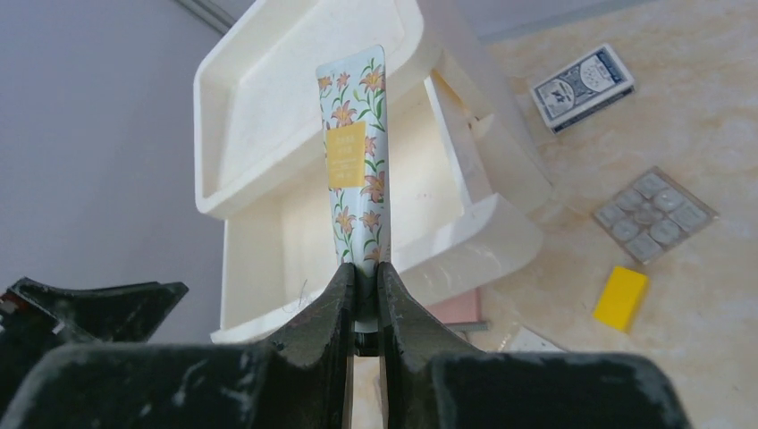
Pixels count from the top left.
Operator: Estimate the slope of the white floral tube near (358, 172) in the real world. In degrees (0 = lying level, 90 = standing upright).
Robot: 22°
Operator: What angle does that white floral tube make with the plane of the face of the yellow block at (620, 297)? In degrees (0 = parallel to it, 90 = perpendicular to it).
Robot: 21°
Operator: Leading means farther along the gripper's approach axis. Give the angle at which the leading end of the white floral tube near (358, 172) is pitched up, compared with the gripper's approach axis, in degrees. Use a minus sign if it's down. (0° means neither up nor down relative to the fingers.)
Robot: 38
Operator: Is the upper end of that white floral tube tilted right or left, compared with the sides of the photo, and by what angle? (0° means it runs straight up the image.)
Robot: 5° left
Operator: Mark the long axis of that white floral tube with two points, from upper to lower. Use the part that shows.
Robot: (348, 47) and (368, 289)
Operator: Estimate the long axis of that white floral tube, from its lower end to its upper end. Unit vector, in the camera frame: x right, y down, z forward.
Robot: [-0.08, -1.00, 0.04]
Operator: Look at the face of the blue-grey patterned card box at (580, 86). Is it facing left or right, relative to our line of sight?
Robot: left
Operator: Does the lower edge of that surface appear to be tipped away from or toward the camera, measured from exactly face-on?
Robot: toward
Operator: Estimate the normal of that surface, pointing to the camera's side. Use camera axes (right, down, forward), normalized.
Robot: [-0.63, -0.34, -0.70]
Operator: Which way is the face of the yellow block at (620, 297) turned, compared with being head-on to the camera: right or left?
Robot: left
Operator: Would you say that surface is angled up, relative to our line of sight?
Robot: yes
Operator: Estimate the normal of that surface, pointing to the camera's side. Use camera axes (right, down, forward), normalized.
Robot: [-0.63, -0.34, -0.70]
